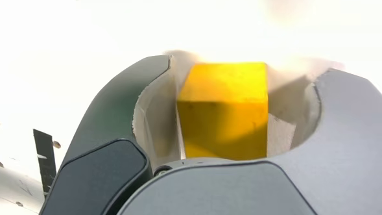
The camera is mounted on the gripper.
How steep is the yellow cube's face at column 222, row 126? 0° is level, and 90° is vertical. 7°.
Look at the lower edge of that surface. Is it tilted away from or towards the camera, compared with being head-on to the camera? Away from the camera.
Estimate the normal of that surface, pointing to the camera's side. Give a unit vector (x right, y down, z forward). x=-0.16, y=0.48, z=-0.86
